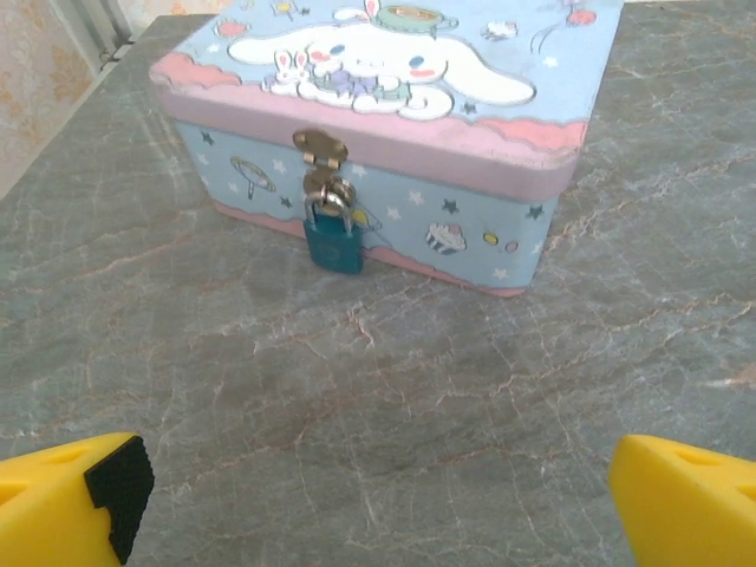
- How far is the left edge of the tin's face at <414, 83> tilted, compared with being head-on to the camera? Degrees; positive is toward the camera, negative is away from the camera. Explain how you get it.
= Normal (right, down, forward): x=-0.08, y=-0.58, z=-0.81
Result: -4
